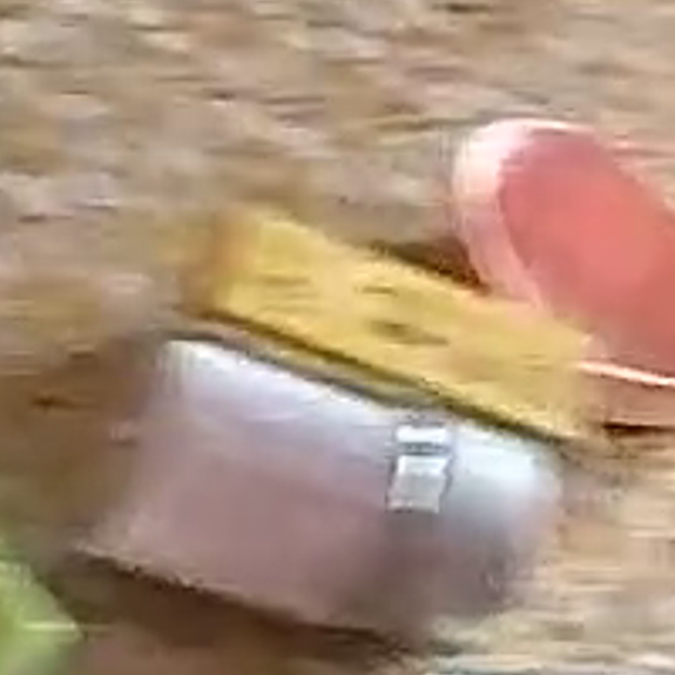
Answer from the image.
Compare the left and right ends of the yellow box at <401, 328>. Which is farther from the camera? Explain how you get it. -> Ends: right <607, 401>; left <196, 255>
Axis, left to right (right, down, forward): [0.93, 0.33, 0.18]
Result: The right end
